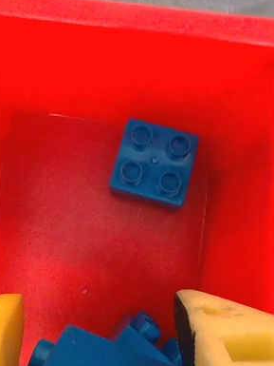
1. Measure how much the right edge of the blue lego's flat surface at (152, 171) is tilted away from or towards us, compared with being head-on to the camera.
3° away from us
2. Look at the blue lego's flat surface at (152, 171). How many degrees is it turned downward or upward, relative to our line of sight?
8° upward
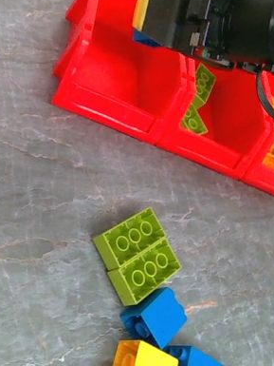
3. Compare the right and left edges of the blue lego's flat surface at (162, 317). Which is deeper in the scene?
The right edge
